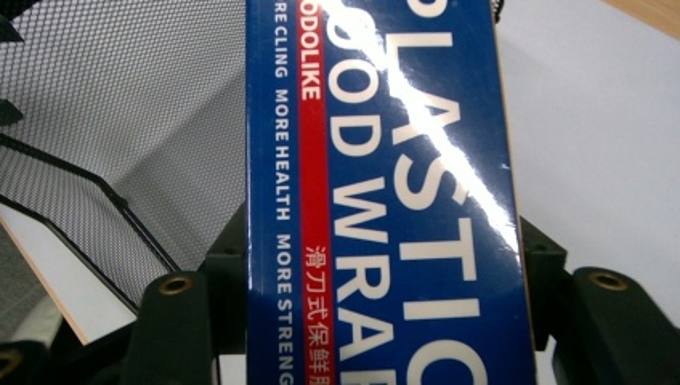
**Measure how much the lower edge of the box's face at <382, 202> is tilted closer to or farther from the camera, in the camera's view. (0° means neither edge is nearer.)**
7° closer

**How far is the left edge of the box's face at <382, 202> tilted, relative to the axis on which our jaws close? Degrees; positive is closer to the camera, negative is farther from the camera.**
0

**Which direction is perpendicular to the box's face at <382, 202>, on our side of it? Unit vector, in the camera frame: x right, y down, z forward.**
(0.01, -0.15, -0.99)

